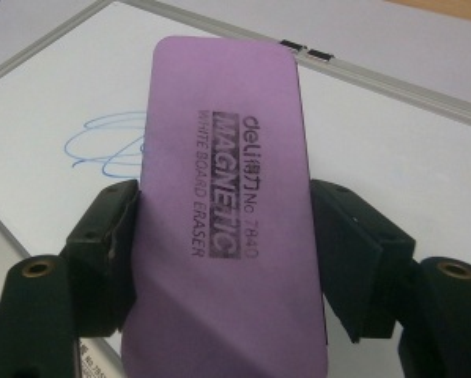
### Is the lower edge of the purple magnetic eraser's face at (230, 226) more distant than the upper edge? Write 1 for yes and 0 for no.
0

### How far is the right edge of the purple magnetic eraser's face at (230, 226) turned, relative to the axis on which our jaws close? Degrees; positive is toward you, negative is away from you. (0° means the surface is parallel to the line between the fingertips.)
1

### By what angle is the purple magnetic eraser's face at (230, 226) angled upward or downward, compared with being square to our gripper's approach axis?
38° upward

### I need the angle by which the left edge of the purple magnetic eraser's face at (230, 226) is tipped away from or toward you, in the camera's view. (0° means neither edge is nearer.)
6° toward me

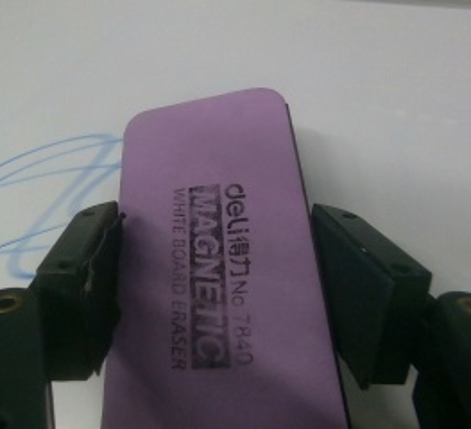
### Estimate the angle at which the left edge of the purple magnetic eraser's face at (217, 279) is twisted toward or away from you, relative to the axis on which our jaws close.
15° away from me

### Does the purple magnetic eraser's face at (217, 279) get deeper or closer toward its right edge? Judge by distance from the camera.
Closer

